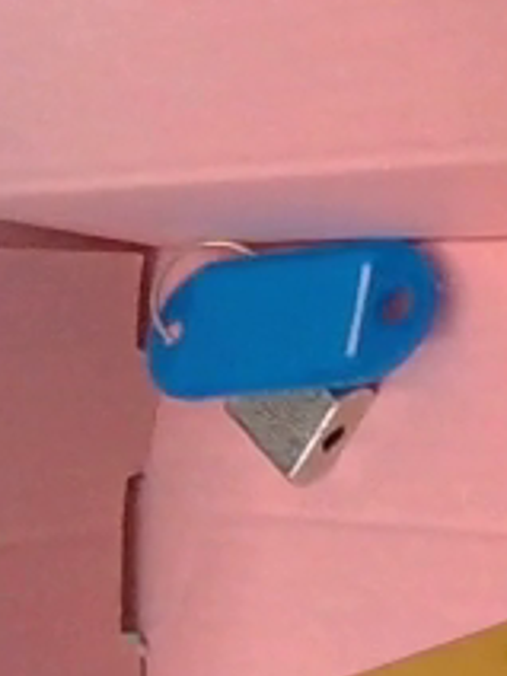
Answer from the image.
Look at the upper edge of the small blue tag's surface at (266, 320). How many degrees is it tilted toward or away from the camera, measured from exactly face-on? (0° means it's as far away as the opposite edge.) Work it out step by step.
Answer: Normal (right, down, forward): [-0.68, -0.09, -0.73]
Result: away from the camera by 8°
